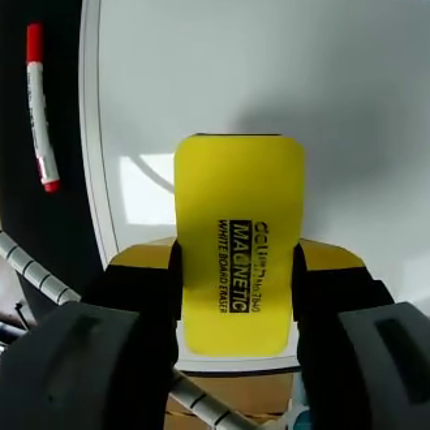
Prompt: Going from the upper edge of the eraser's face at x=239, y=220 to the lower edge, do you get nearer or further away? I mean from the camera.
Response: Further away.

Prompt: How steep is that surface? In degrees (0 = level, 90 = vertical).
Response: 3°.

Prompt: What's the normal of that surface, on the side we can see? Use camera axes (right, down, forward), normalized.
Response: (-0.09, 0.26, -0.96)

